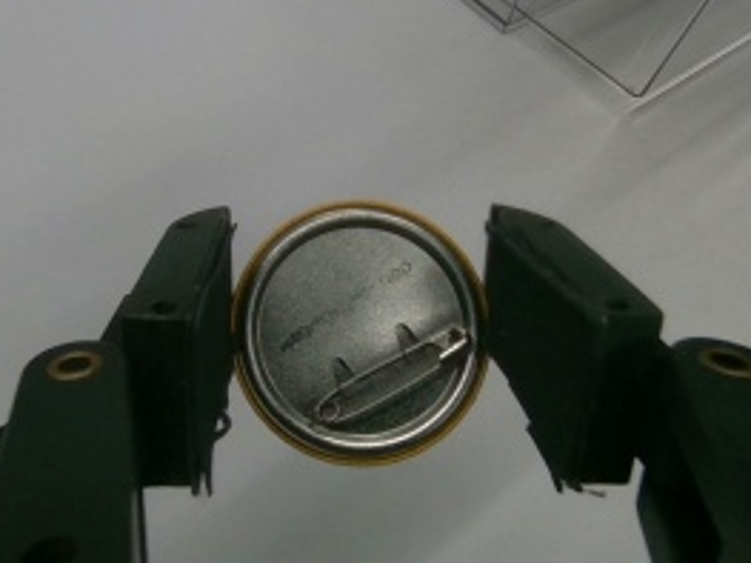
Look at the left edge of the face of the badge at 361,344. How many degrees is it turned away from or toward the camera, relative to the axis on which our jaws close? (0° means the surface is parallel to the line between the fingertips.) 1 deg away from the camera
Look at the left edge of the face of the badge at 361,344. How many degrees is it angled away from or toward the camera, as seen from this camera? 5 deg toward the camera
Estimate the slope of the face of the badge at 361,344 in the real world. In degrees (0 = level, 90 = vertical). 23 deg
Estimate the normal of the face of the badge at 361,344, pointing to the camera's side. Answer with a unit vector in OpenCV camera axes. [0.11, -0.10, -0.99]
